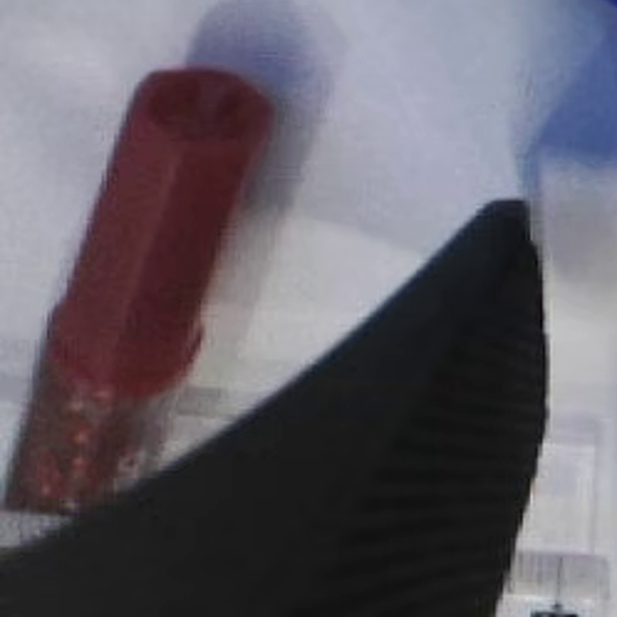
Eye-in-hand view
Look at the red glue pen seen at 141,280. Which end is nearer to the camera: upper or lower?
the upper end
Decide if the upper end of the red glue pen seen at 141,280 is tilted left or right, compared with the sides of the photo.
right
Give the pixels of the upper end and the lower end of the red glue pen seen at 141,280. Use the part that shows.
216,69 and 60,514
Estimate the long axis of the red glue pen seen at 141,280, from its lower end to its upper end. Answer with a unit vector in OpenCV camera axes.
[0.25, -0.66, -0.71]
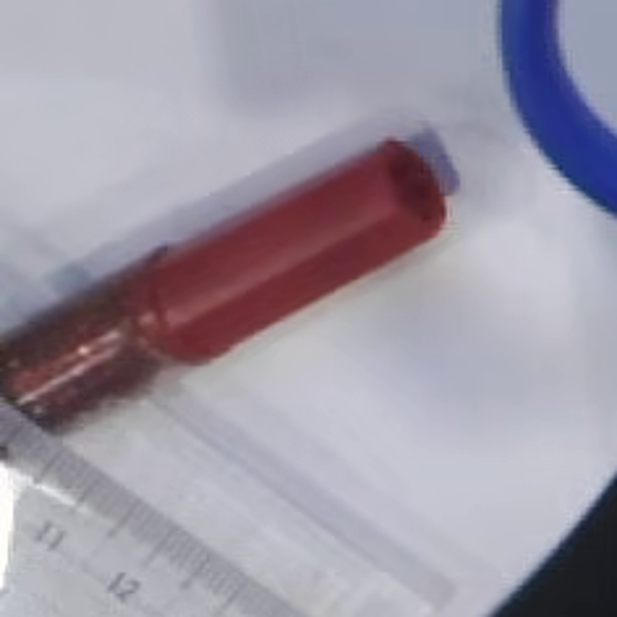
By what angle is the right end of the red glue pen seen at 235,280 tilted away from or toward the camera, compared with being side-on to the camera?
toward the camera by 32 deg
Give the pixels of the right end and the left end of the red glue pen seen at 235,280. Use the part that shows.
435,174 and 6,402
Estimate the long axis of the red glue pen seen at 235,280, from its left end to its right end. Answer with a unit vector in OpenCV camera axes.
[0.76, -0.42, -0.50]
